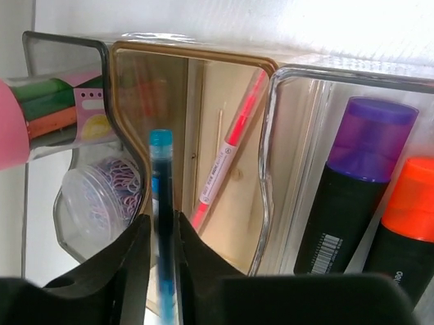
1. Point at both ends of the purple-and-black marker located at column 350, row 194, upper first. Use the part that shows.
column 386, row 100 and column 315, row 282
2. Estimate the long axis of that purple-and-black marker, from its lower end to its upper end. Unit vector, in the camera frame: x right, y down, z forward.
x=0.11, y=-0.87, z=-0.48
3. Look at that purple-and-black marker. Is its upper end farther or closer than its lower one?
Closer
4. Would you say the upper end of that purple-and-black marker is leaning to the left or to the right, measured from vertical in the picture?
Right
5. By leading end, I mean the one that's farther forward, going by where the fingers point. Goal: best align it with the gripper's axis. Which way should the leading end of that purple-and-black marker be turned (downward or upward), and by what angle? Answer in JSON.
{"turn": "down", "degrees": 72}
